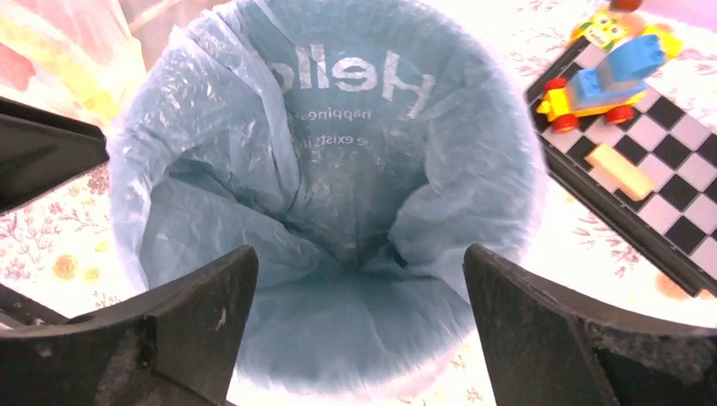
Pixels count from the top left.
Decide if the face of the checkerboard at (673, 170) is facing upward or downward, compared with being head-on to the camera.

Upward

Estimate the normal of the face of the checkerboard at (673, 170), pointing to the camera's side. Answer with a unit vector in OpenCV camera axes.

x=-0.07, y=-0.20, z=-0.98

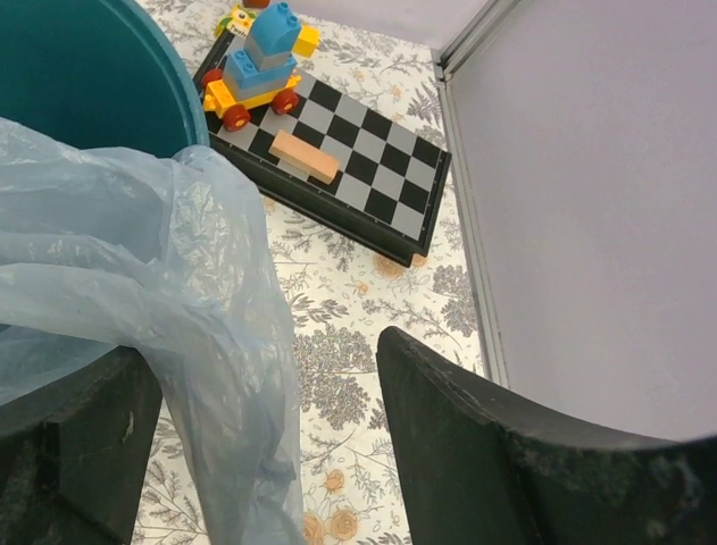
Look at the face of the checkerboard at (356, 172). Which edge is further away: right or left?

The right edge

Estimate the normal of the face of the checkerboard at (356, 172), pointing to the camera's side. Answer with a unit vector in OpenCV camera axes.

x=0.45, y=-0.34, z=-0.83

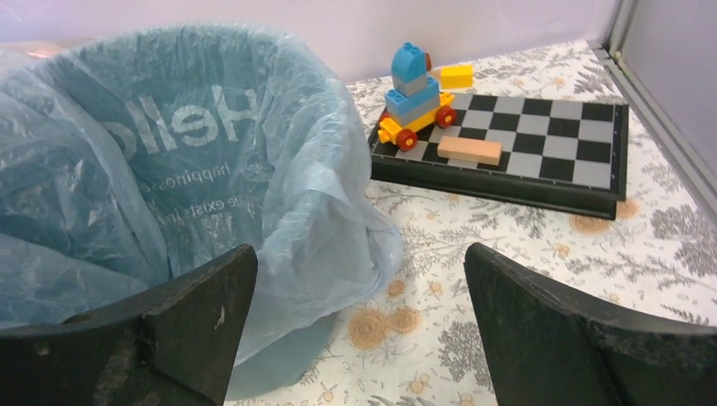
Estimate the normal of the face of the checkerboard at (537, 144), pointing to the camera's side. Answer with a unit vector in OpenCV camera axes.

x=-0.23, y=-0.60, z=-0.77

